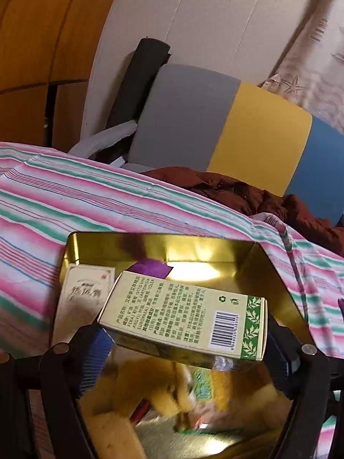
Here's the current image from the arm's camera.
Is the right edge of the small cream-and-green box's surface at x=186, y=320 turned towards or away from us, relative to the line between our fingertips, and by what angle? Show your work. Normal (right, down, forward): [-0.05, -0.75, -0.65]
Line between the fingertips: [1.00, 0.01, -0.04]
Result: towards us by 1°
